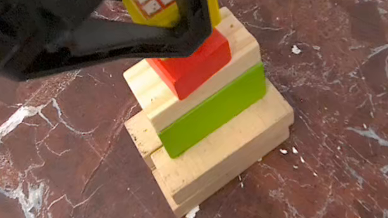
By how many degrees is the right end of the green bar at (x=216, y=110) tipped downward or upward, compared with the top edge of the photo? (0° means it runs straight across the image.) Upward by 36°
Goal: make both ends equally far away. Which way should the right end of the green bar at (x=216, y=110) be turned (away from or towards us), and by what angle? Turn it towards us by 8°
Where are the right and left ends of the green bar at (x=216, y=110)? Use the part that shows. (x=268, y=74) and (x=164, y=148)
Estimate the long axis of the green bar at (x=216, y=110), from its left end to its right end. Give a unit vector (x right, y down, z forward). (0.83, -0.55, 0.09)
